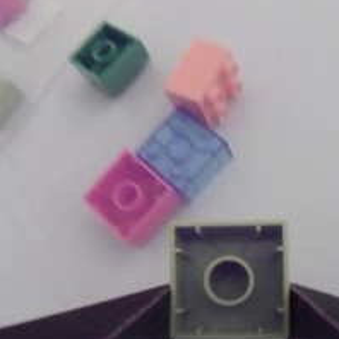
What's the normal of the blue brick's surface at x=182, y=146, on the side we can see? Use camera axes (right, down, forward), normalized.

(-0.28, -0.34, -0.90)

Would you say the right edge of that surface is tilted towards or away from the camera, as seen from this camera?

Towards.

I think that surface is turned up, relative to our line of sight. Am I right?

Yes.

